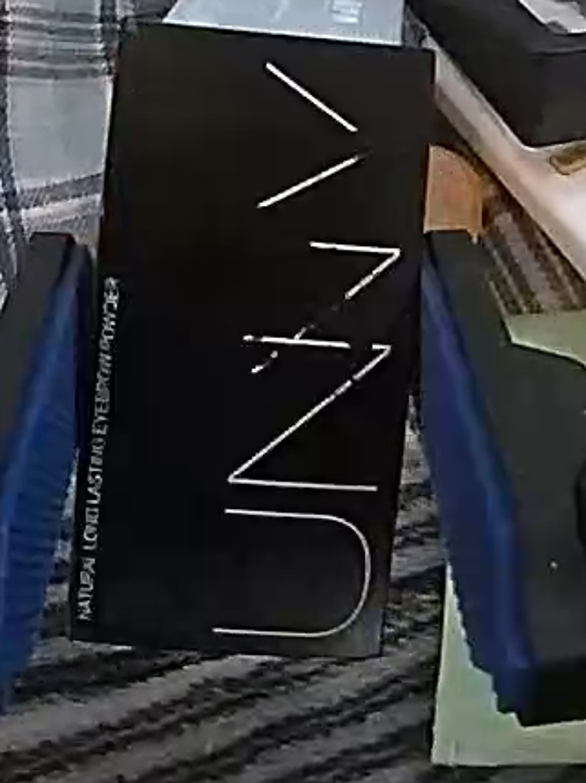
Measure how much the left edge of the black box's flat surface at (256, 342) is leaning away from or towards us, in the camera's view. Towards by 2°
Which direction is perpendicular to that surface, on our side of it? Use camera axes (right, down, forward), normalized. (0.07, 0.03, -1.00)
